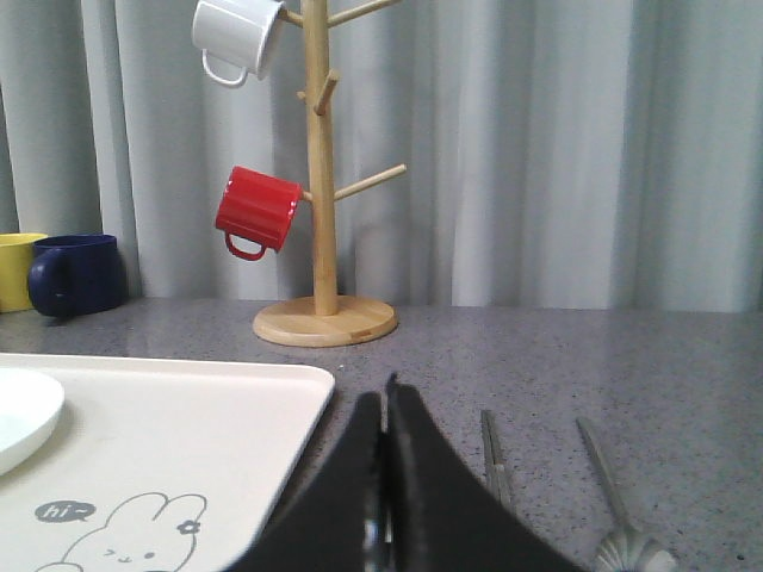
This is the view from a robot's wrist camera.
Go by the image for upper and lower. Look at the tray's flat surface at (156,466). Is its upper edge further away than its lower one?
yes
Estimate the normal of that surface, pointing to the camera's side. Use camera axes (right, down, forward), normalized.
[0.00, -0.97, -0.25]
